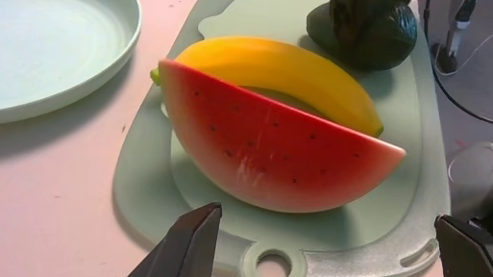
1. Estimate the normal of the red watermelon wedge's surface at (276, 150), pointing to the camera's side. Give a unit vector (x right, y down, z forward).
[-0.32, 0.29, -0.90]
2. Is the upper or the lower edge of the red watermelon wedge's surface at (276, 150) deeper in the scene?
The lower edge
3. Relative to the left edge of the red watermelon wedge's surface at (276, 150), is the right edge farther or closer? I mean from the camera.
Closer
